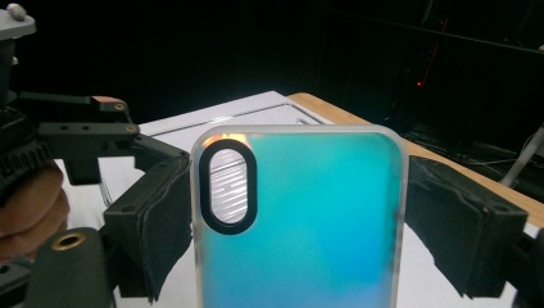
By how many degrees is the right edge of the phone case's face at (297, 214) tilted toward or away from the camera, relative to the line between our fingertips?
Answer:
0 degrees
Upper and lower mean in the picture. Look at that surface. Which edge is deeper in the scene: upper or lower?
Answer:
lower
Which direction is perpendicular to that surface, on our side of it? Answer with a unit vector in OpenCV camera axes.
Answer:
[0.02, 0.07, -1.00]
